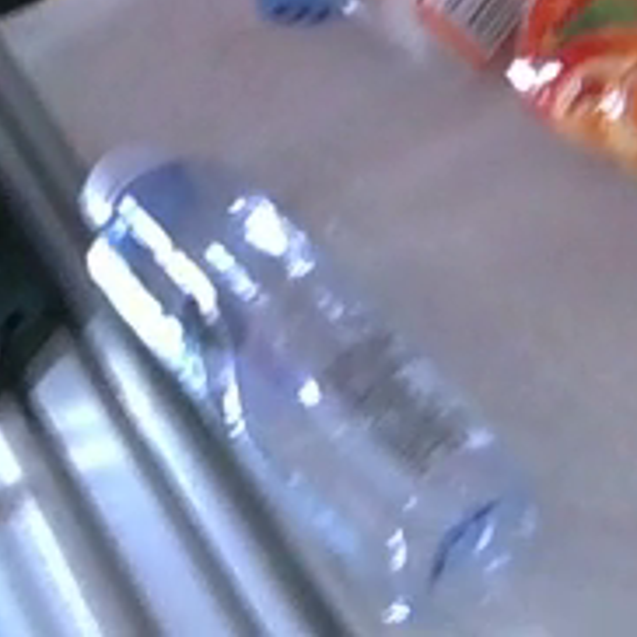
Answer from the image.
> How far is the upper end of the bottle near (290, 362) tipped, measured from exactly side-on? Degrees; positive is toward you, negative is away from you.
-37
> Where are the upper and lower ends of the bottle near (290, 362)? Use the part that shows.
(106, 155) and (490, 585)
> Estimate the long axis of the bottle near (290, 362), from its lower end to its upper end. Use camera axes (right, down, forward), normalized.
x=-0.57, y=-0.57, z=0.59
